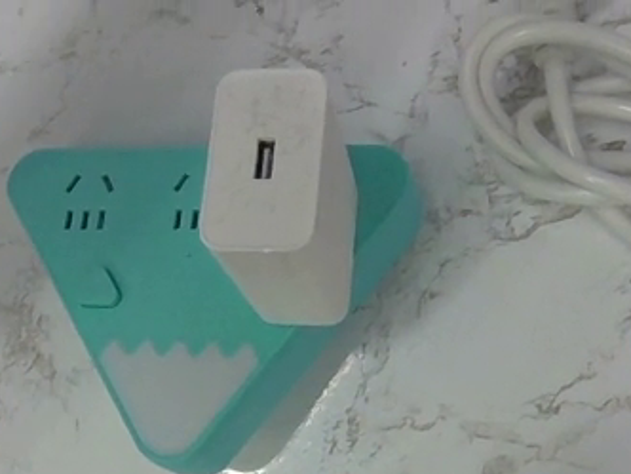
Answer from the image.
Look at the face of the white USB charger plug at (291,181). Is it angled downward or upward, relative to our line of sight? up
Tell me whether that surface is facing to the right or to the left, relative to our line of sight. left
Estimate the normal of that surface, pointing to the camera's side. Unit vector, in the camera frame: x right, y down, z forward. x=-0.24, y=-0.43, z=-0.87
